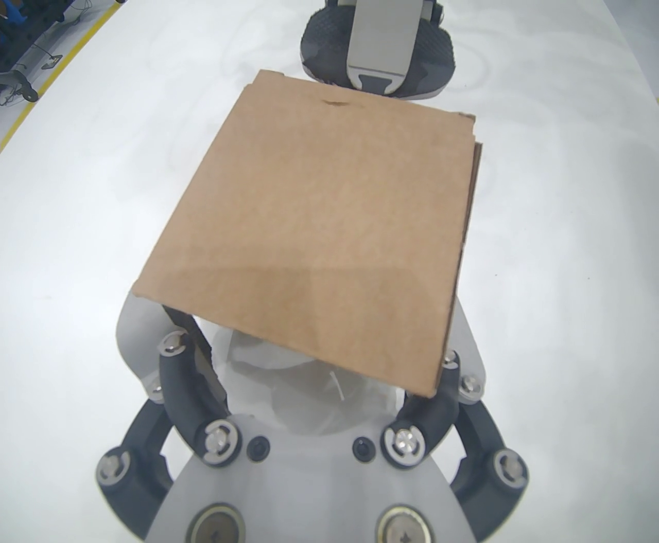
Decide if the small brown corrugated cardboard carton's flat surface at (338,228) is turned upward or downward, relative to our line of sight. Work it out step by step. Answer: Normal (right, down, forward): [0.00, -0.29, -0.96]
Result: upward
